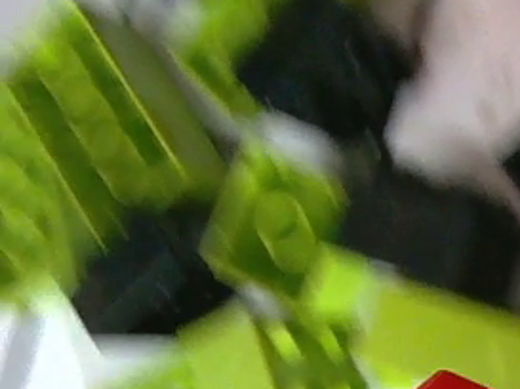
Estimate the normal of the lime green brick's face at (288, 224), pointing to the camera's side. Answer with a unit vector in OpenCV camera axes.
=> x=-0.63, y=-0.08, z=-0.78
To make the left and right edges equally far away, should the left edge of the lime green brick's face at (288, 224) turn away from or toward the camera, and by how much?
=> turn it 37° toward the camera
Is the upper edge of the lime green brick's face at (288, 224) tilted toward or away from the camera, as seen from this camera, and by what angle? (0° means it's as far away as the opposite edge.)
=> 4° away from the camera
